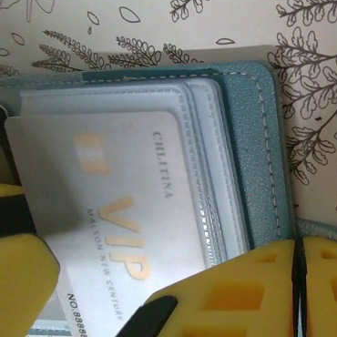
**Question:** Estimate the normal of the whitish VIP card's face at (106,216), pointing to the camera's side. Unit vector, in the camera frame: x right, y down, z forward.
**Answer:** (-0.52, 0.40, -0.76)

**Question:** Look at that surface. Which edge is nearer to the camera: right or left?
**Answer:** the right edge

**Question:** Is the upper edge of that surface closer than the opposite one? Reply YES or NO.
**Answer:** YES

